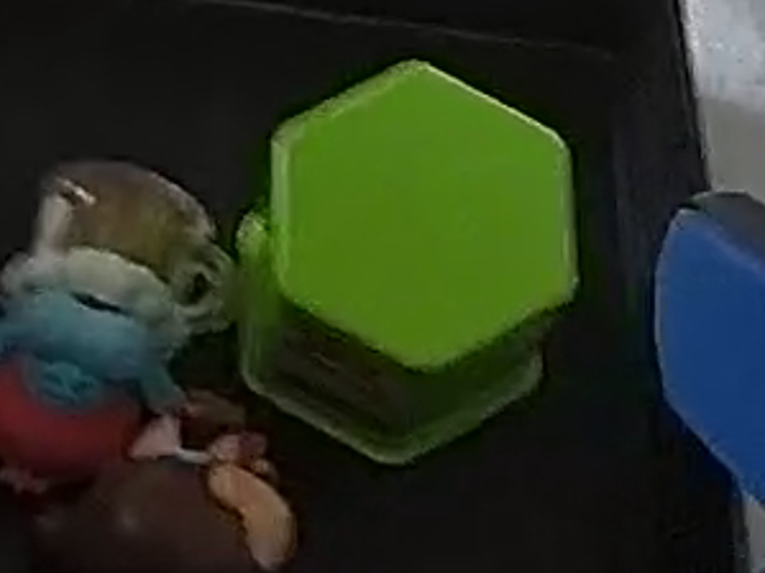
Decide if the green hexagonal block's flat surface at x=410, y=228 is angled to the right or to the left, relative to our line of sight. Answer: To the right.
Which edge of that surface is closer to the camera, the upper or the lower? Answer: The lower edge.
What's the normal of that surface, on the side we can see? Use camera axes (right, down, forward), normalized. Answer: [0.14, -0.32, -0.94]
